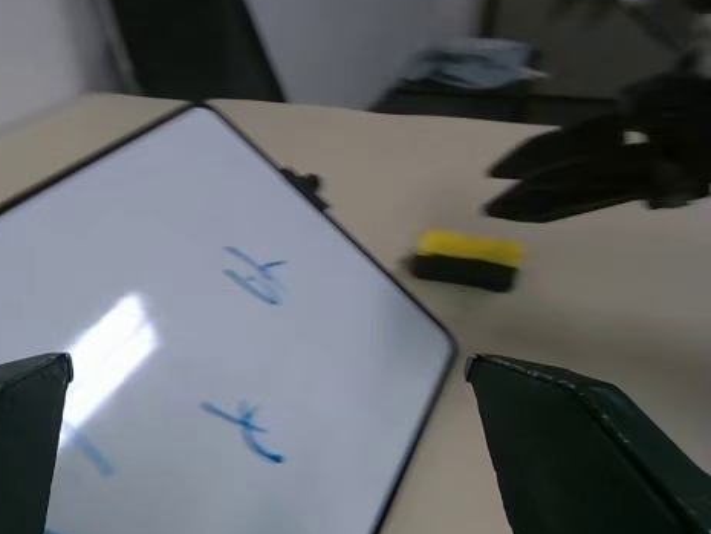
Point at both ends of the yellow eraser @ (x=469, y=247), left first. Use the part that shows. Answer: (x=418, y=240) and (x=522, y=255)
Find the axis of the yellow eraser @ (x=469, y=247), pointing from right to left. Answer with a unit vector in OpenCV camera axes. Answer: x=-0.96, y=-0.17, z=0.24
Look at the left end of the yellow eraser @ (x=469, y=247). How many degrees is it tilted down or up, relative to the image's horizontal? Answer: Up by 8°
